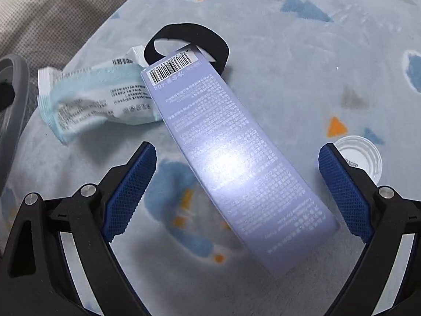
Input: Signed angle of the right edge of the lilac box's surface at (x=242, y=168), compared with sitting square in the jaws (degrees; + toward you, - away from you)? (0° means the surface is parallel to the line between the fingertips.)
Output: 4
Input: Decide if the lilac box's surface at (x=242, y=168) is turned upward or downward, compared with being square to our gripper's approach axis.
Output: Up
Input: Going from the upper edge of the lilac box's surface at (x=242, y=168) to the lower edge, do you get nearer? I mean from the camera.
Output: Yes
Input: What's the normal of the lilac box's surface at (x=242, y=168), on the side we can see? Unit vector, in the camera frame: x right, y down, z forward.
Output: x=-0.17, y=-0.20, z=-0.96
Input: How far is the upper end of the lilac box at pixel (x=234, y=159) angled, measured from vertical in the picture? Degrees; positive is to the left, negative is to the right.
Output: 36
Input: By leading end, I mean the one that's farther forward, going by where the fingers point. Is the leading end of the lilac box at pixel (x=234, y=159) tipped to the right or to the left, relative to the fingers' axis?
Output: Left
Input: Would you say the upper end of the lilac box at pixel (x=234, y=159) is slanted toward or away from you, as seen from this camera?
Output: Away
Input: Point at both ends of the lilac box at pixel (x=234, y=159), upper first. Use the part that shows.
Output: (x=164, y=56) and (x=310, y=255)
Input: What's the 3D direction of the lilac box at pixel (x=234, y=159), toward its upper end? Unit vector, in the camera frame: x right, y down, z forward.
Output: x=-0.53, y=-0.81, z=0.26
